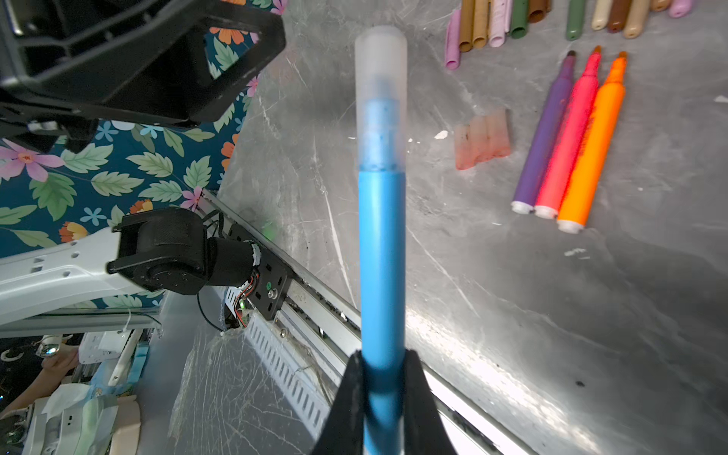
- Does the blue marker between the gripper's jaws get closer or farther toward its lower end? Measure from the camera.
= farther
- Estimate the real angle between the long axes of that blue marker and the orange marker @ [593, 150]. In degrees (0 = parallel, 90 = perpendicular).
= 22 degrees
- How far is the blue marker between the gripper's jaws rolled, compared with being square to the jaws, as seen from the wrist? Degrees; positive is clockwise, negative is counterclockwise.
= 0
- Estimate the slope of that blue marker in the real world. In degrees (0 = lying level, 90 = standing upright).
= 20 degrees
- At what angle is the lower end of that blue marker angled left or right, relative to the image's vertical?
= 0 degrees
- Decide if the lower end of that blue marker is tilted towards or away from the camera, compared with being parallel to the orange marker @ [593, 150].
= away from the camera
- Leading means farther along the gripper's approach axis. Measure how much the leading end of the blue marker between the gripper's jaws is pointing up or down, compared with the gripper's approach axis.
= up by 71 degrees
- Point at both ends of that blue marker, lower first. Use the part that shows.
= [384, 454] and [381, 26]
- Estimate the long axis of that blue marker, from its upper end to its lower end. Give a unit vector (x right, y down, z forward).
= x=0.02, y=0.99, z=0.16
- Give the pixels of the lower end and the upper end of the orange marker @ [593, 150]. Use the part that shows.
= [568, 232] and [624, 51]
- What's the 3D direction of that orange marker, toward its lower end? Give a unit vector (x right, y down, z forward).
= x=-0.33, y=0.94, z=0.02
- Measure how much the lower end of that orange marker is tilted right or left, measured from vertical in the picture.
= left by 17 degrees
